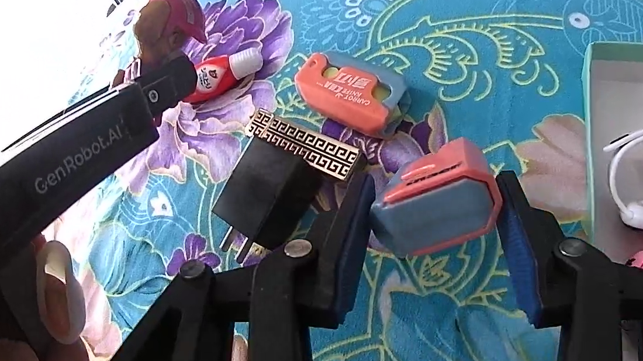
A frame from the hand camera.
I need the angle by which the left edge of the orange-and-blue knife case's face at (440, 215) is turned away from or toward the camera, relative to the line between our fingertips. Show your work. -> Normal (right, down, forward): x=-0.24, y=0.44, z=-0.86
Line between the fingertips: x=0.96, y=0.04, z=-0.29
Result: 3° toward the camera.
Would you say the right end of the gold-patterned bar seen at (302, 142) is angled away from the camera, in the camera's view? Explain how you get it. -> Ends: right (355, 168); left (250, 116)
Axis, left to right (right, down, forward): x=0.78, y=0.39, z=-0.49
Result: Nope.
